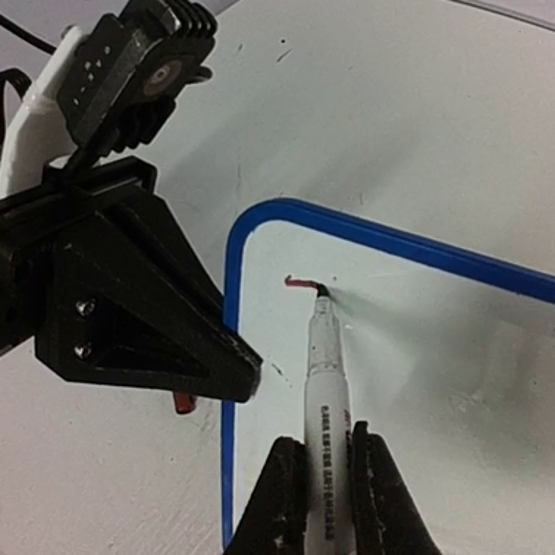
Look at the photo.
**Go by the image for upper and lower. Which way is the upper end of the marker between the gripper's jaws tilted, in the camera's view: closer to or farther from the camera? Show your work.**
Ends: upper [322, 277]; lower [332, 554]
Axis, lower to upper (right, down, forward): [0.06, -0.51, 0.86]
Result: farther

